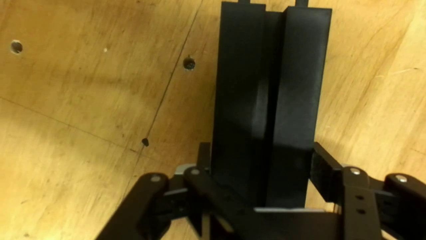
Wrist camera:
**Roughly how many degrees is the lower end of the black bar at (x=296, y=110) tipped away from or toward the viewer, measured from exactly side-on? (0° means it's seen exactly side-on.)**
Away from the viewer by 6°.

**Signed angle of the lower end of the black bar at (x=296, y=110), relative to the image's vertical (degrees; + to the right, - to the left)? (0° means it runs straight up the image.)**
-7

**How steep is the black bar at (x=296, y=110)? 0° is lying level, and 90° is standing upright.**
5°.

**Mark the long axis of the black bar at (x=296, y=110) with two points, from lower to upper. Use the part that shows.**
(x=285, y=209) and (x=308, y=6)

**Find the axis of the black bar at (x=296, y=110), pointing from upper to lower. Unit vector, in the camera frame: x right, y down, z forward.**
[-0.06, 0.99, 0.15]

